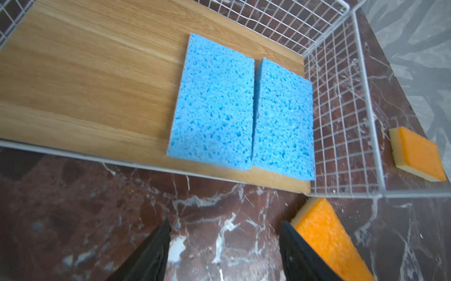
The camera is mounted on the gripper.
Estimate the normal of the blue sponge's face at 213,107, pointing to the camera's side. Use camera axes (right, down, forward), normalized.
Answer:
x=0.36, y=-0.26, z=-0.90
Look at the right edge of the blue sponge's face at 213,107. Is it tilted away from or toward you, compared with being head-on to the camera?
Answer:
away
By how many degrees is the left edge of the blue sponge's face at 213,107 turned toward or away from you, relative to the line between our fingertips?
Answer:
20 degrees toward
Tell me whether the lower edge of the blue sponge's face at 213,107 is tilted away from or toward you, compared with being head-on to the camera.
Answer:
toward
